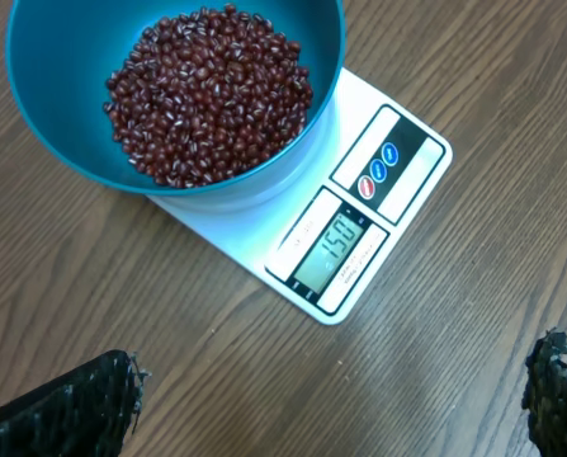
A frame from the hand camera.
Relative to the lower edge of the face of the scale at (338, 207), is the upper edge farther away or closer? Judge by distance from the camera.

Farther away

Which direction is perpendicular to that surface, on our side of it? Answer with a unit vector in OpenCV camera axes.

x=-0.02, y=-0.12, z=-0.99

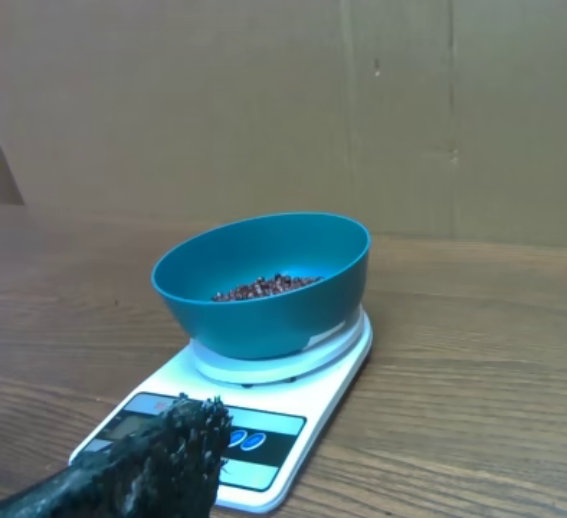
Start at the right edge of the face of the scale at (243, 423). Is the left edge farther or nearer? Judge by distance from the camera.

Farther

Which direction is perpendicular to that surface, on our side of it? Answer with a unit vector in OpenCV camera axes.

x=-0.22, y=-0.85, z=-0.48

